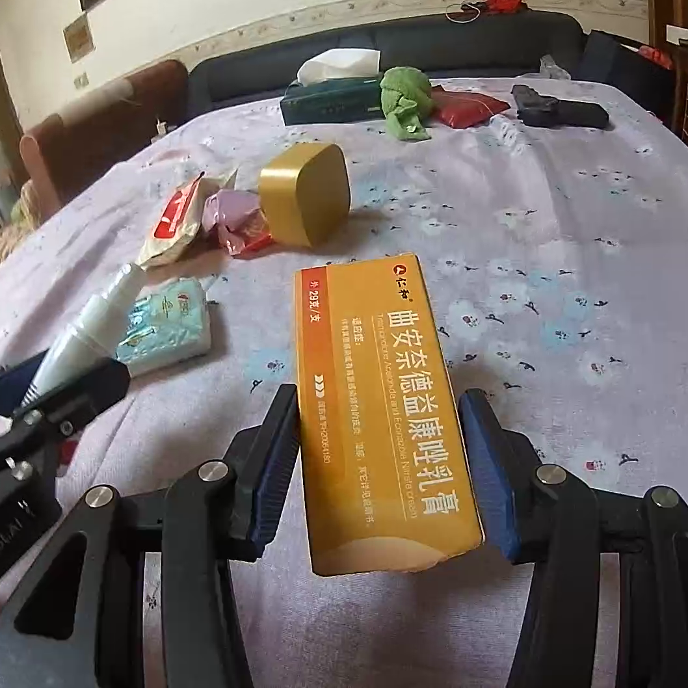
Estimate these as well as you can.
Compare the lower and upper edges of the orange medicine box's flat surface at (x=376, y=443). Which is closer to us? lower
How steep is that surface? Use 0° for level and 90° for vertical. 10 degrees
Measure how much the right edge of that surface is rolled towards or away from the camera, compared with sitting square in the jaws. 3 degrees towards
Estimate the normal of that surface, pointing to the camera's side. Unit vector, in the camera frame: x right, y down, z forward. x=-0.11, y=-0.55, z=-0.82
